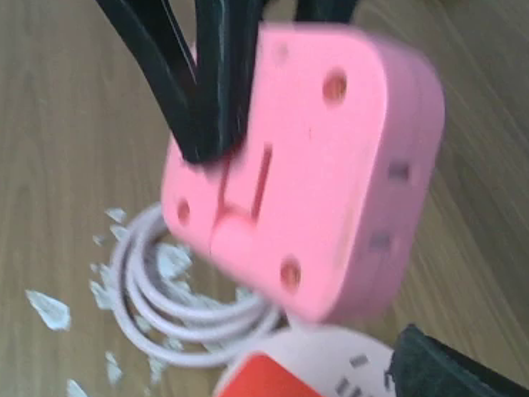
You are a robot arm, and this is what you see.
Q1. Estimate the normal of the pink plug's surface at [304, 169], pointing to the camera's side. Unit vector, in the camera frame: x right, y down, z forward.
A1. (-0.72, 0.00, -0.69)

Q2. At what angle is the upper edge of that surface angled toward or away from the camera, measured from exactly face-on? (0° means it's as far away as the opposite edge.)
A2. 3 degrees away

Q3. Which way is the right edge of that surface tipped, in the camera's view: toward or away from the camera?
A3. Toward

